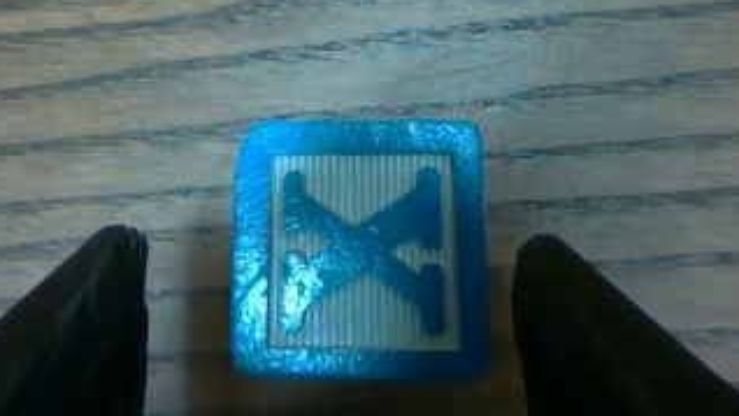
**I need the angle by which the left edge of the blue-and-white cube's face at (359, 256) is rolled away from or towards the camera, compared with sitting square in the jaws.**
4° away

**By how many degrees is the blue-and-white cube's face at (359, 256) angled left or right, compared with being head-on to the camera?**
4° left

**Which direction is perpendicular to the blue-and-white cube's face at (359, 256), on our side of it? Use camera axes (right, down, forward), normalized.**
(-0.06, -0.01, -1.00)

